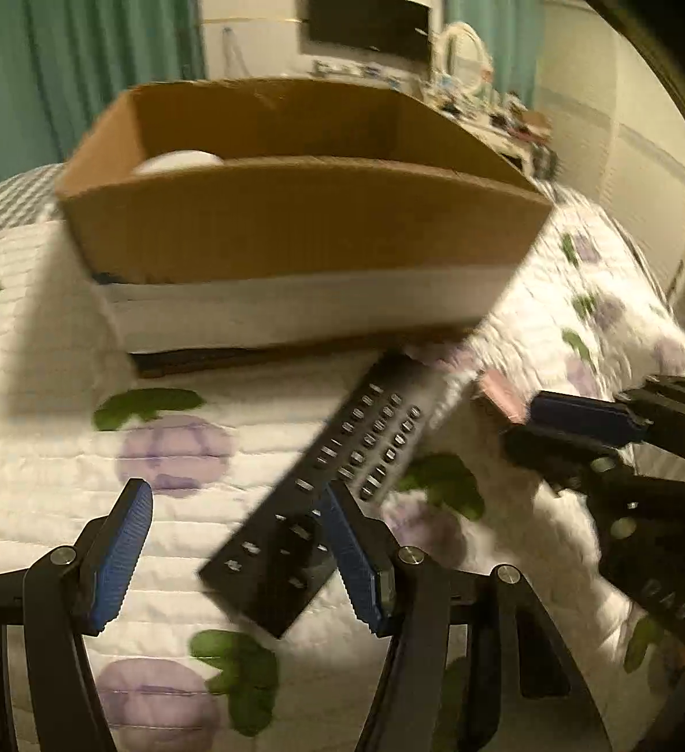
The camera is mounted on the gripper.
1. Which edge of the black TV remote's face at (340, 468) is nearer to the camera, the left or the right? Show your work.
Normal (right, down, forward): x=0.19, y=-0.60, z=-0.78
Result: The left edge.
